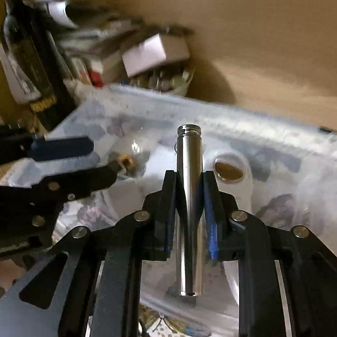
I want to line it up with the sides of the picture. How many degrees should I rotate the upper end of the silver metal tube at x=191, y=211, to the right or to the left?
0°
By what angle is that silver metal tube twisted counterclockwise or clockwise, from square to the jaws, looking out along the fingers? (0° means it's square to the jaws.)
0°
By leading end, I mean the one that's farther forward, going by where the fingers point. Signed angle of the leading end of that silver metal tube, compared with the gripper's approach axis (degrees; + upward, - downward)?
49
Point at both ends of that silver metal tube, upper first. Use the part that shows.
x=190, y=124 and x=190, y=296
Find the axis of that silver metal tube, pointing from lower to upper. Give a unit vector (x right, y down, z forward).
x=0.04, y=-0.97, z=0.26
